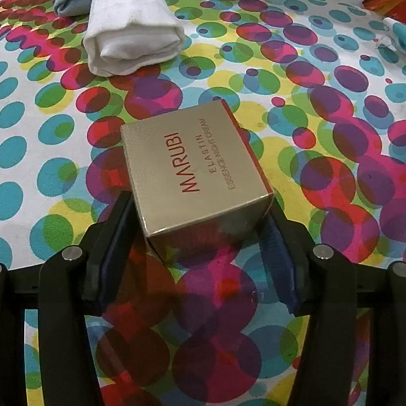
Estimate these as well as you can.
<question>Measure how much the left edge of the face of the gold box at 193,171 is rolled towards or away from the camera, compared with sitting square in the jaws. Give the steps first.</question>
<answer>Normal (right, down, forward): [-0.02, -0.36, -0.93]
Line between the fingertips: [1.00, 0.00, 0.03]
Result: away by 3 deg</answer>
